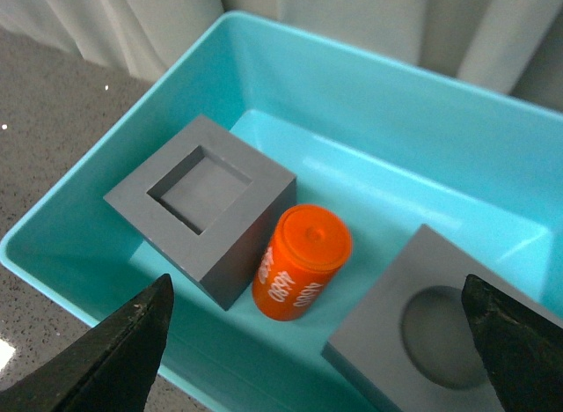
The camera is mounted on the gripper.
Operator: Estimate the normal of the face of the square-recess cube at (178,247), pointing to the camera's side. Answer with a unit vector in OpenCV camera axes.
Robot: (-0.05, -0.49, -0.87)
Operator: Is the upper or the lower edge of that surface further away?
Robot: Upper.
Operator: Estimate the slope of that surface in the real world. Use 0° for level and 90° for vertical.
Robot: 1 deg.
